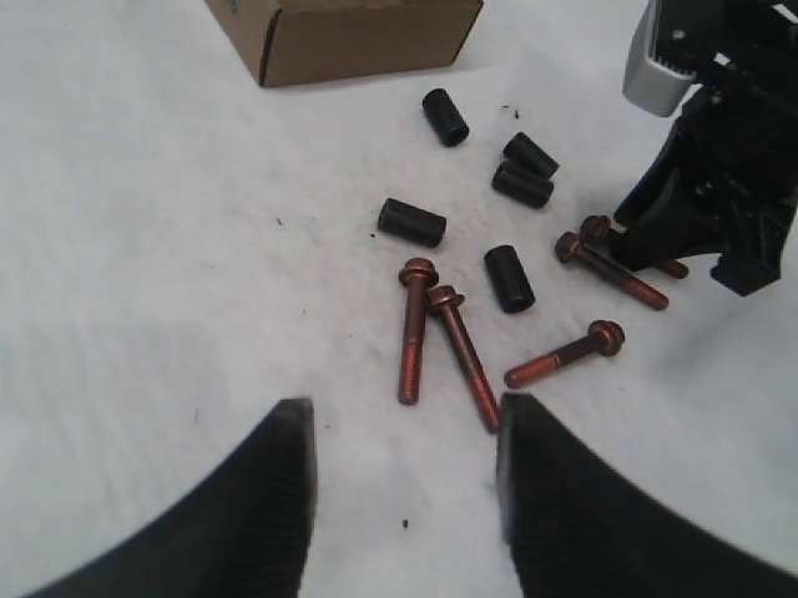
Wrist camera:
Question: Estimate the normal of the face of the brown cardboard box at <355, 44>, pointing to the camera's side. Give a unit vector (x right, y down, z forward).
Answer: [0.52, 0.80, -0.31]

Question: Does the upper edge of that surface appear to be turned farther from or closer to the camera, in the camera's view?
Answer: Closer

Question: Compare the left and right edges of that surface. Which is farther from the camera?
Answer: Right

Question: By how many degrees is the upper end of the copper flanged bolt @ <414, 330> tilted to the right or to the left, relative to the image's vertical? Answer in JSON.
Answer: {"direction": "right", "degrees": 5}

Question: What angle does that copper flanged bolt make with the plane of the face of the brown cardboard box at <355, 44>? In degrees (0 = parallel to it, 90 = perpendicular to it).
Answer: 53°

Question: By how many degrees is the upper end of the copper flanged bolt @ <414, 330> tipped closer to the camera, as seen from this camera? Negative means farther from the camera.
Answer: -28

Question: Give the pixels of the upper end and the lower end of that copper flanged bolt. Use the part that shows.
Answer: <420, 258> and <407, 404>

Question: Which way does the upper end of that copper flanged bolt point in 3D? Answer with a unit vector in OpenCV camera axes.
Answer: [0.09, -0.86, 0.51]

